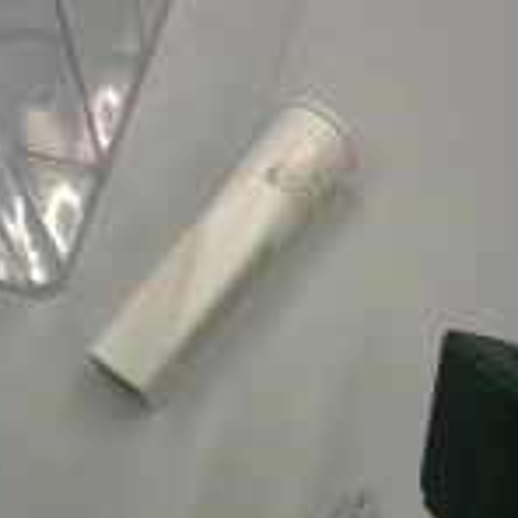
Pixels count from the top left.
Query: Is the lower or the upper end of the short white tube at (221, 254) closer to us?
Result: lower
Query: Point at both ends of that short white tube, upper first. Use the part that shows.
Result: (338, 122) and (114, 375)
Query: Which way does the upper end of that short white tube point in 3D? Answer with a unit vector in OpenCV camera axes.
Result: (0.63, -0.71, 0.32)
